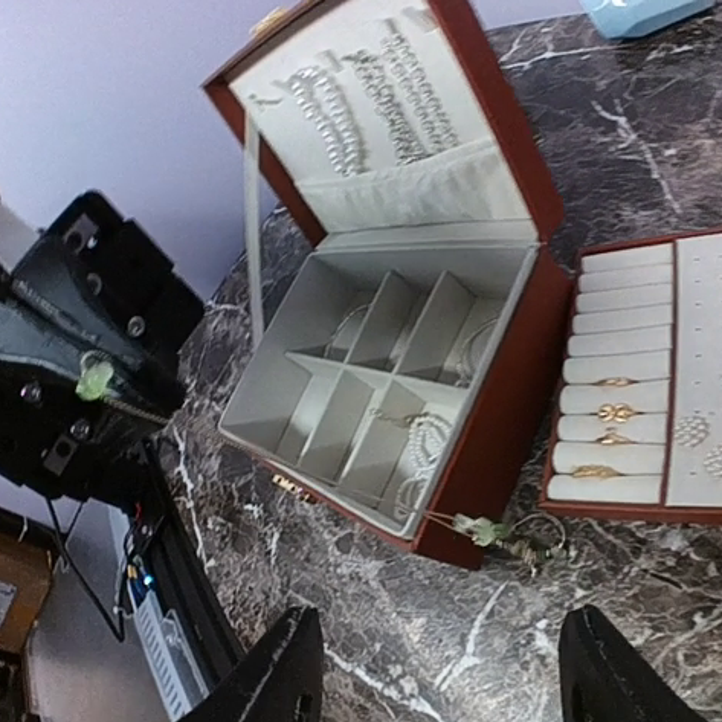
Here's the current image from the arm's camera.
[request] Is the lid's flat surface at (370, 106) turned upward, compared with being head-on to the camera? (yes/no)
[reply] no
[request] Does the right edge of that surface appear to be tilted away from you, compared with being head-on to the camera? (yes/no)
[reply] no
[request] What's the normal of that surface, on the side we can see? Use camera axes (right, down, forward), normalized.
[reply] x=-0.60, y=0.72, z=-0.35
